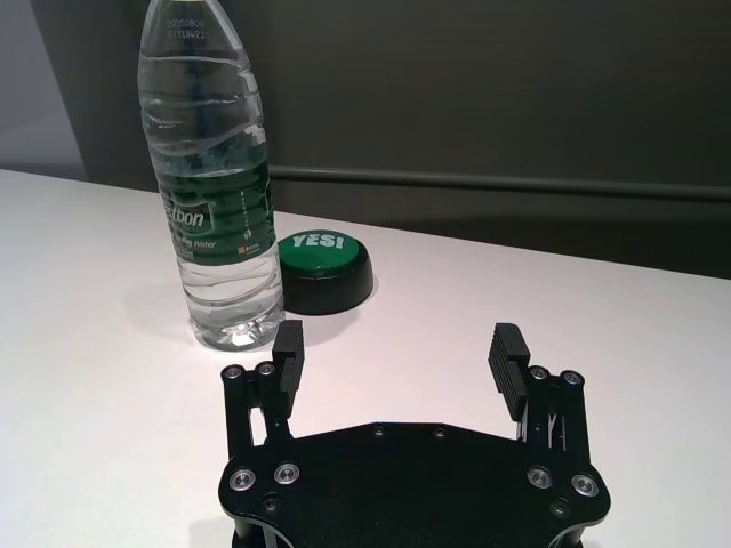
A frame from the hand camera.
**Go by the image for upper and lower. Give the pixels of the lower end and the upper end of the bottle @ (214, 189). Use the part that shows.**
(240, 350) and (185, 0)

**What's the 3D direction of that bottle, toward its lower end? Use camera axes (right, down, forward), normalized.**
(-0.05, 0.82, 0.58)

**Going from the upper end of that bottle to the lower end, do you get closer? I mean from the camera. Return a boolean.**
false

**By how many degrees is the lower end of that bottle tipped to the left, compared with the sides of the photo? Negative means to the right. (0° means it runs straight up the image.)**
-9

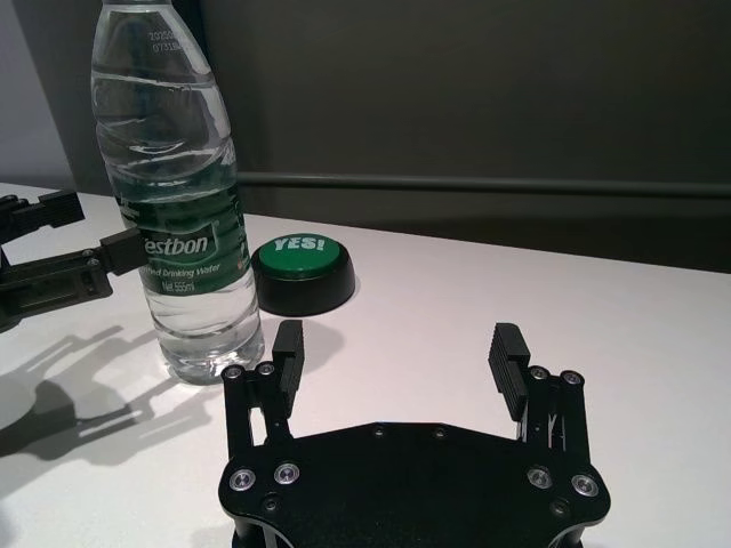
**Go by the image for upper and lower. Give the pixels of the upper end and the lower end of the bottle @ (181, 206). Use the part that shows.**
(135, 0) and (221, 380)

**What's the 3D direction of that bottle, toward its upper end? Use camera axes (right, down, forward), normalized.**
(-0.01, -0.87, -0.50)

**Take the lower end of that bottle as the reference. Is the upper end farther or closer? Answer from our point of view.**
closer

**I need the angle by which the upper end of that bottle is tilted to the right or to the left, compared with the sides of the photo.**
left by 13°

